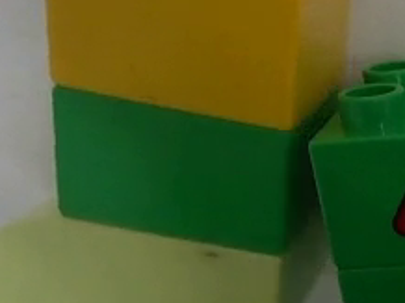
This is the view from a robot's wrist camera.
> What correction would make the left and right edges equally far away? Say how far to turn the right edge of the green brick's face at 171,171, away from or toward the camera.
turn it away from the camera by 24°
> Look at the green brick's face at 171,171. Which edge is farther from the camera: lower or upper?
lower
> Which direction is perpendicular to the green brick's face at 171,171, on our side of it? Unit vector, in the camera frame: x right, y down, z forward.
x=-0.36, y=0.31, z=-0.88
